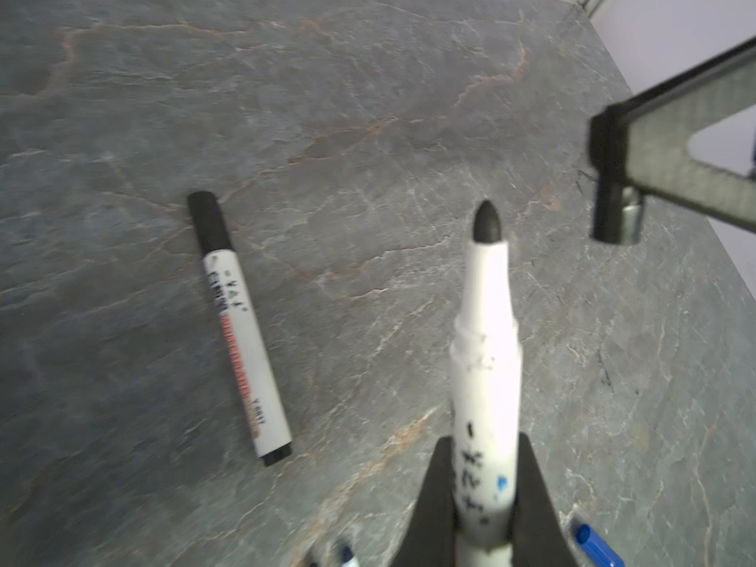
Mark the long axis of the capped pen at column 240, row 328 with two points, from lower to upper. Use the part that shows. column 279, row 461 and column 199, row 191
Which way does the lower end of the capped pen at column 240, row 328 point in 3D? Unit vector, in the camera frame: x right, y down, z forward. x=0.35, y=0.90, z=-0.25
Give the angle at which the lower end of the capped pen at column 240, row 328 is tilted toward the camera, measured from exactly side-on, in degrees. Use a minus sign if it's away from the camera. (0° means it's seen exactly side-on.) 17
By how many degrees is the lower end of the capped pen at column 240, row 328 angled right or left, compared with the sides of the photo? Right by 16 degrees.
